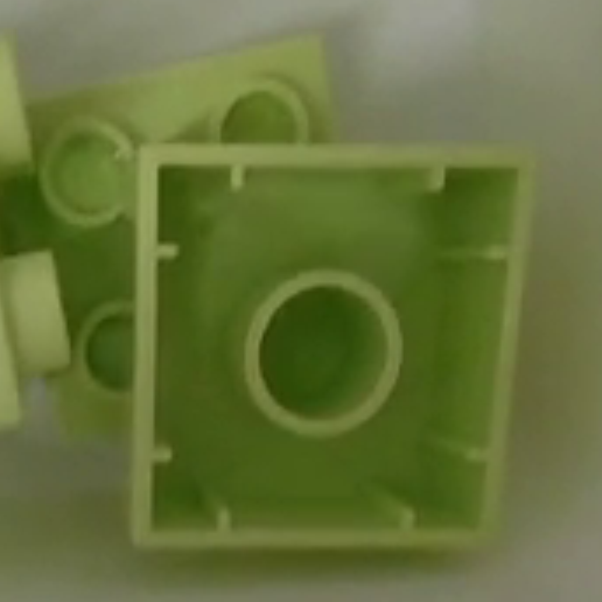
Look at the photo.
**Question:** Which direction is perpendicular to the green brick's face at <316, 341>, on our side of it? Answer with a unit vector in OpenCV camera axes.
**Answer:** x=0.25, y=0.08, z=-0.97

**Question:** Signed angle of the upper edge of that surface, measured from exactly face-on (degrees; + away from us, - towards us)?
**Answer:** -7

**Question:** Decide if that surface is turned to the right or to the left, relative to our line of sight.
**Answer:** Right.

